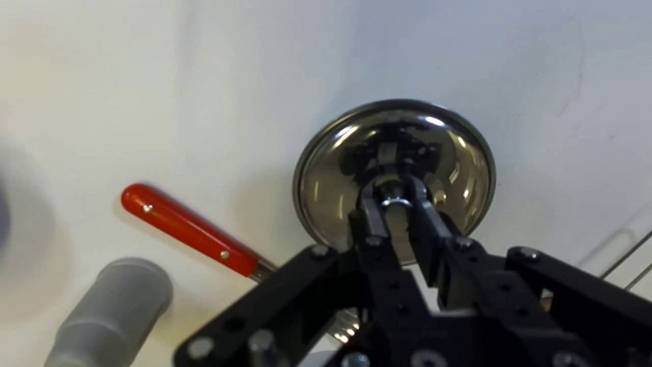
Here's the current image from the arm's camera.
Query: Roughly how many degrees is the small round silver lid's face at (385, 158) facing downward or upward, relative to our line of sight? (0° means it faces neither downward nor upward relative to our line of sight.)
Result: Downward by 18 degrees.
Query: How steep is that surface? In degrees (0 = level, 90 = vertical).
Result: 6 degrees.
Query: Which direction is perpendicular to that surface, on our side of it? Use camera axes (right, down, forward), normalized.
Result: (-0.01, 0.36, -0.93)
